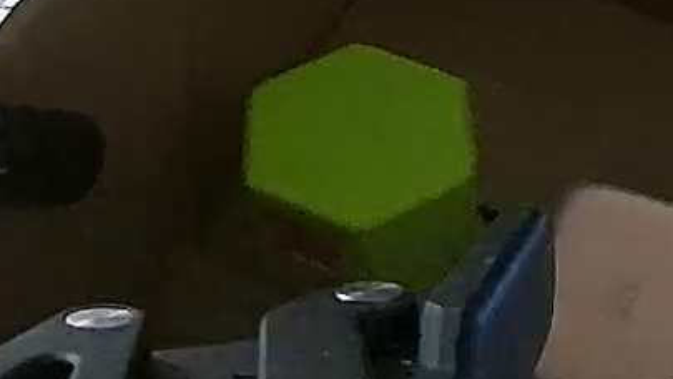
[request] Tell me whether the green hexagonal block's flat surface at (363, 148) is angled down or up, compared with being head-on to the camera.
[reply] up
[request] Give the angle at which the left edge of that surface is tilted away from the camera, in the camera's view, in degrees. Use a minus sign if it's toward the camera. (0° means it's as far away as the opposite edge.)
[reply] 7
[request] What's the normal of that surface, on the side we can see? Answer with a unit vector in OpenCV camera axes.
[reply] (-0.11, -0.63, -0.77)
